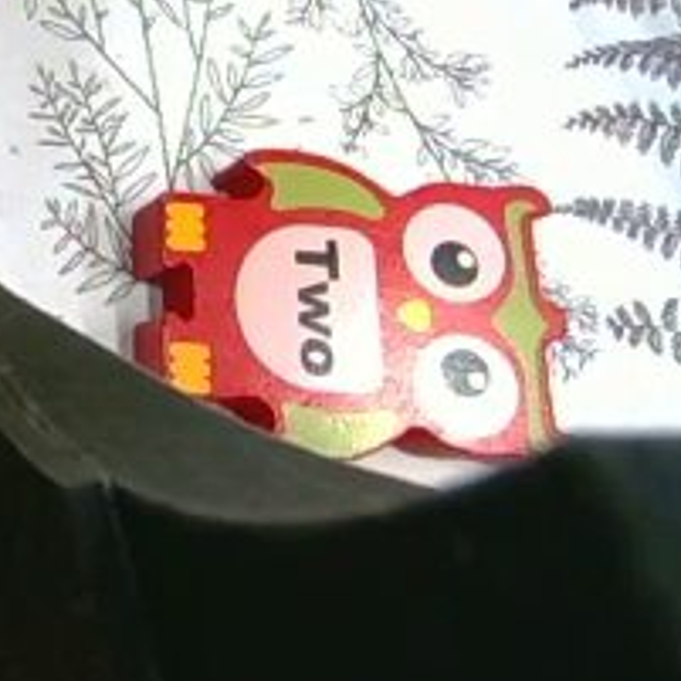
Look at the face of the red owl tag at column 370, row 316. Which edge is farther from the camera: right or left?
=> right
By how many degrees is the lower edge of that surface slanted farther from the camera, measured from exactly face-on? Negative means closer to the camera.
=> -9
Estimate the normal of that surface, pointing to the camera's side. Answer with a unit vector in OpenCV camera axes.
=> (0.40, -0.13, -0.91)
